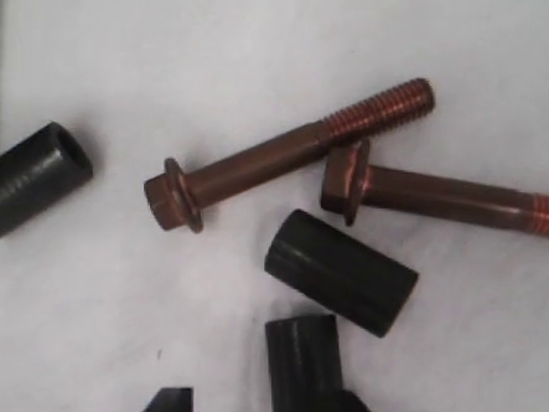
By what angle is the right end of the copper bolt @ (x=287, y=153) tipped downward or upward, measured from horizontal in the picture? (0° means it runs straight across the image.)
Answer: 23° up.
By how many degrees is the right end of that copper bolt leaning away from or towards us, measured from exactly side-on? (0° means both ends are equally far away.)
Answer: 3° away.
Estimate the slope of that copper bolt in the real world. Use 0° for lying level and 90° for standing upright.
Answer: 5°.
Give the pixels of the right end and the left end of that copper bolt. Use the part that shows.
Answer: (x=432, y=90) and (x=152, y=211)
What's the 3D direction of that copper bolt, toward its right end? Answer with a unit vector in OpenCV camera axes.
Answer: x=0.92, y=-0.39, z=0.00
